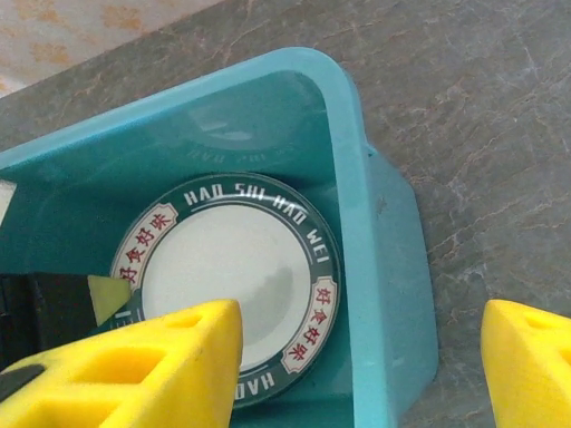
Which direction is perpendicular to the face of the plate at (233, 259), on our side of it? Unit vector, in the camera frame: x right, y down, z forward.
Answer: (-0.24, 0.09, -0.97)
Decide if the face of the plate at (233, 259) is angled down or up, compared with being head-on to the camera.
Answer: Down
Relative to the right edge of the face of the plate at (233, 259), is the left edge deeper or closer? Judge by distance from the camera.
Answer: Deeper
